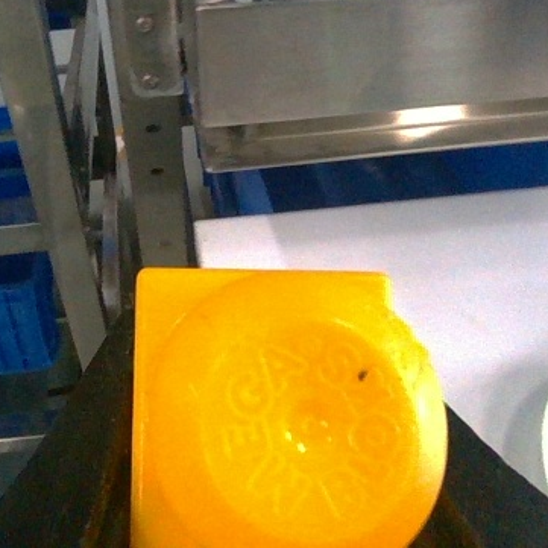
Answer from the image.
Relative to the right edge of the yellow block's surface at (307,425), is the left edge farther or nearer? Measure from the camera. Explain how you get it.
Normal (right, down, forward): x=0.16, y=-0.23, z=-0.96
Result: Nearer
